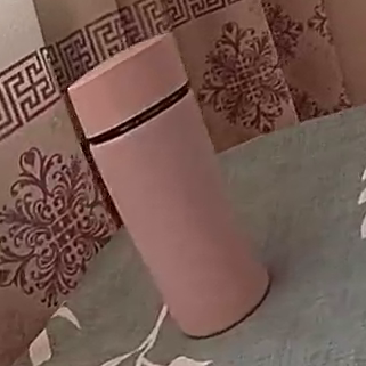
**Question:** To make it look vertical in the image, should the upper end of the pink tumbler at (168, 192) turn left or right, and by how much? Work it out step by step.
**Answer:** Ends: upper (120, 53); lower (227, 328)
Result: turn it right by 21 deg

